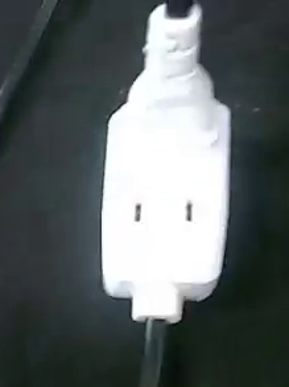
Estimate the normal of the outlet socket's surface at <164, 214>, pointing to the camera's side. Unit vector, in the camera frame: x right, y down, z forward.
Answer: x=0.01, y=-0.23, z=-0.97
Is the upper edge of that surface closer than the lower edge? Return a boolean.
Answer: False
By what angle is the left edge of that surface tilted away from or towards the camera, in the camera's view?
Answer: Towards the camera by 2 degrees.
